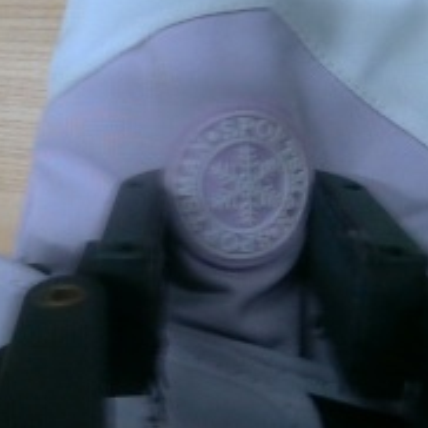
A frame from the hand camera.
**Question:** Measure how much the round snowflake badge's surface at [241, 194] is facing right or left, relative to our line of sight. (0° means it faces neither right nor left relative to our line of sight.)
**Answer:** 5° right.

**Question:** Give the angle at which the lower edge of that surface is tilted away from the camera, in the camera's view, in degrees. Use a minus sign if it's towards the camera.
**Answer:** -7

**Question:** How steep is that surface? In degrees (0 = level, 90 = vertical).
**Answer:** 13°.

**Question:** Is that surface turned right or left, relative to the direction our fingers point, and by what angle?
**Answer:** 1° left.

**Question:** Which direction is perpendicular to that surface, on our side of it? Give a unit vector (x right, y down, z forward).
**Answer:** (0.04, -0.08, -1.00)

